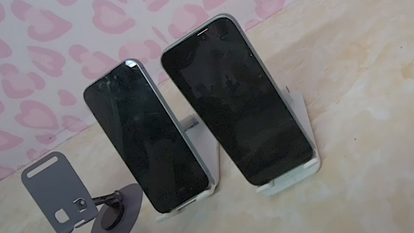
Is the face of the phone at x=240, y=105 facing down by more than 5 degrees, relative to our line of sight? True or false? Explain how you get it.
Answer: Normal (right, down, forward): (-0.20, 0.46, -0.86)
Result: true
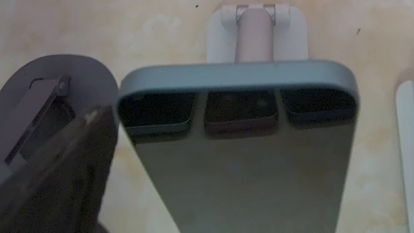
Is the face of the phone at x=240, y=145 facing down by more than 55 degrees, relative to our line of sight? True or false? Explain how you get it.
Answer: Normal (right, down, forward): (-0.10, 0.88, -0.46)
Result: true
